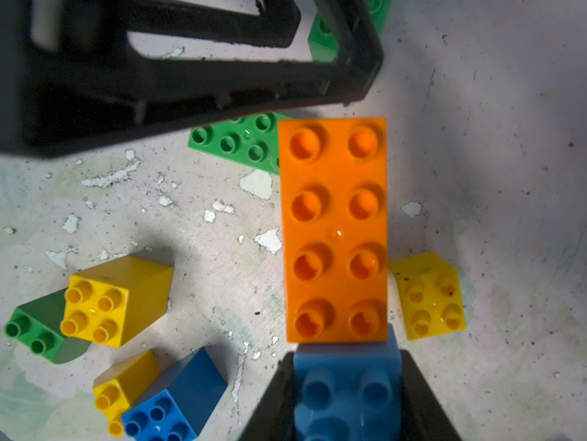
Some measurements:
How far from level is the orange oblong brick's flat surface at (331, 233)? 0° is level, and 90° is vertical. 2 deg.
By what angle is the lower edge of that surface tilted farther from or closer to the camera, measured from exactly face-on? Farther by 8 deg.
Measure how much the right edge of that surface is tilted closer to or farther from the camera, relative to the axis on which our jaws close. Farther by 2 deg.
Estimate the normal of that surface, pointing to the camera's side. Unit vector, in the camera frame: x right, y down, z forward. [-0.14, 0.10, -0.98]
